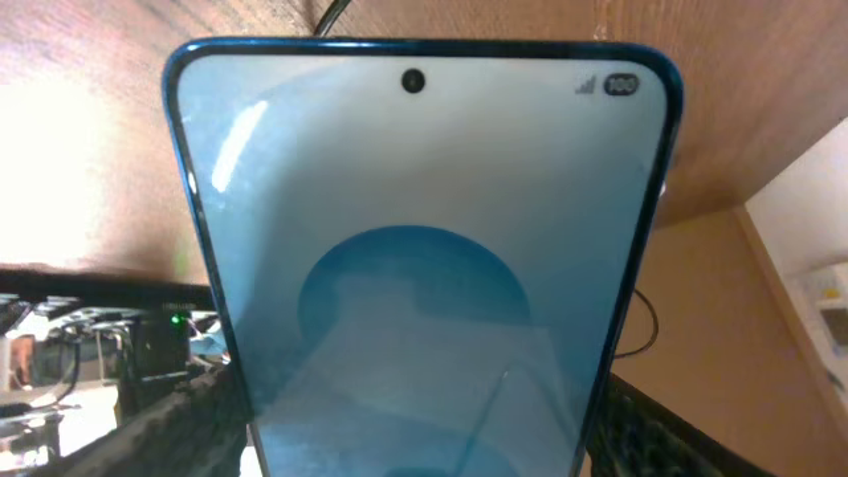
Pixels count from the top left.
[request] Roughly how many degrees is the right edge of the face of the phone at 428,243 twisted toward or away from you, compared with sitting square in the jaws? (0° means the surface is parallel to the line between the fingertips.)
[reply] Toward by 2°
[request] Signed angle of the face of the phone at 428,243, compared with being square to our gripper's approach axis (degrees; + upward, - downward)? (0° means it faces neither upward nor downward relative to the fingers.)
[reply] -1
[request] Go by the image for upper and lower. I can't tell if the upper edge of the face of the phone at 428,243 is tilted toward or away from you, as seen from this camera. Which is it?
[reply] Toward
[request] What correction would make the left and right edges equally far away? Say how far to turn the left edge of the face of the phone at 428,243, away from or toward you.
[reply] Turn it toward me by 3°
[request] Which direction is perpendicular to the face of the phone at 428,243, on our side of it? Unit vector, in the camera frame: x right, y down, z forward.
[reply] [-0.05, 0.46, -0.89]
